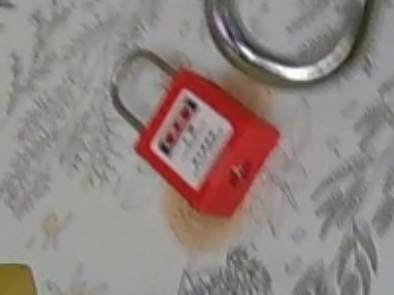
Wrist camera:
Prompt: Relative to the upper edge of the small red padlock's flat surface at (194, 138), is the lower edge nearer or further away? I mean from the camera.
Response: nearer

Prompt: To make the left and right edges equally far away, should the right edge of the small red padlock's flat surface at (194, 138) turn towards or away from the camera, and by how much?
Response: turn it 40° away from the camera

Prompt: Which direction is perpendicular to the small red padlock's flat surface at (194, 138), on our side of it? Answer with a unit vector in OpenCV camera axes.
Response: [-0.63, -0.20, -0.75]

